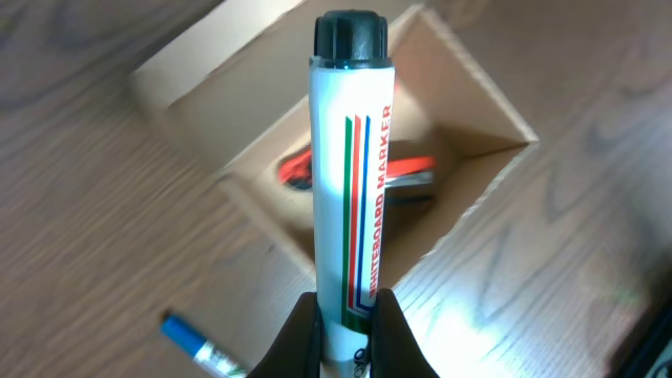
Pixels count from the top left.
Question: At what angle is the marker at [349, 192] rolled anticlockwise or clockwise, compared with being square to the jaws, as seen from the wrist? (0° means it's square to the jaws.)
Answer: anticlockwise by 1 degree

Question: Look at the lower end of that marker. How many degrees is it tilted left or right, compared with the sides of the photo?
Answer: 0 degrees

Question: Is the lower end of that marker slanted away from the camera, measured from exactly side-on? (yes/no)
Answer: yes

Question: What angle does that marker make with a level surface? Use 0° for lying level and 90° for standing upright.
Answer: 24 degrees

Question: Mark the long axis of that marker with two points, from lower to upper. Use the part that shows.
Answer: [348, 376] and [349, 10]

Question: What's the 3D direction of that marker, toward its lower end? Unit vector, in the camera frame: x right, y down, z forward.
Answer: [0.01, 0.93, 0.37]

